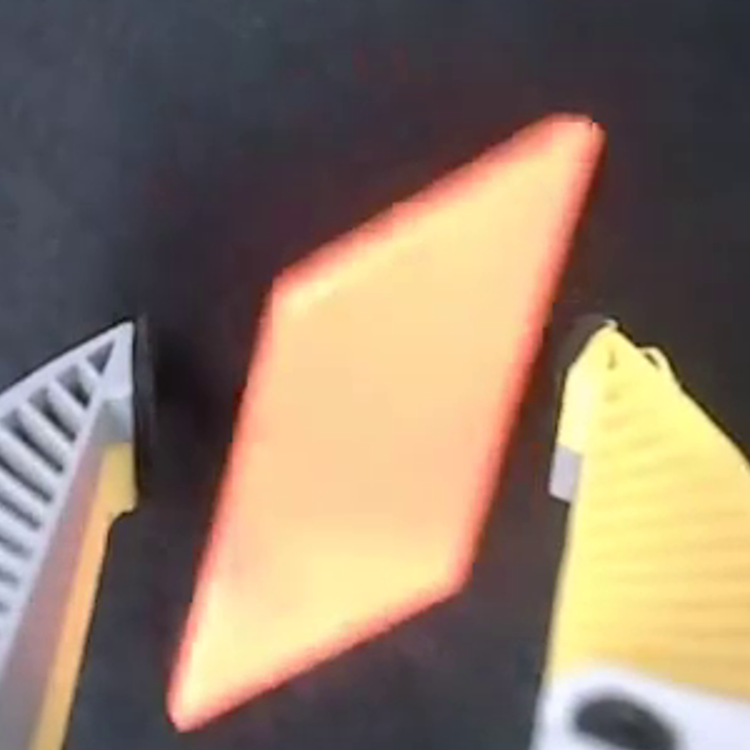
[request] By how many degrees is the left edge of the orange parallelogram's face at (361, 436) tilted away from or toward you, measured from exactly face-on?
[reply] Toward me by 6 degrees.
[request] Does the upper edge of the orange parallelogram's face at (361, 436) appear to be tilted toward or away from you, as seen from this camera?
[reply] Toward me.
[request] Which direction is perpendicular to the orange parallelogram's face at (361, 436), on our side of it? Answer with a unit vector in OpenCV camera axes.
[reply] [0.10, 0.34, -0.93]
